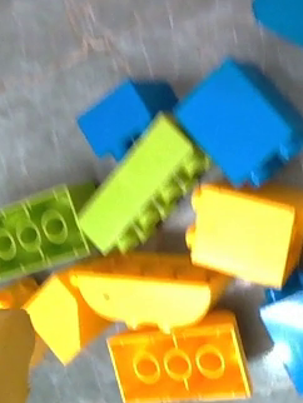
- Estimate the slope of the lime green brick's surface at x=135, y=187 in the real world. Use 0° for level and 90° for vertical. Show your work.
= Normal (right, down, forward): x=-0.50, y=0.21, z=-0.84
Up: x=-0.50, y=0.20, z=-0.84
Result: 1 degree.
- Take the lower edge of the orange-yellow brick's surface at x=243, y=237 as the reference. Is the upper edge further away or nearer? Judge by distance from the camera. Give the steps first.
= Normal (right, down, forward): x=-0.49, y=0.19, z=-0.85
Result: Nearer.
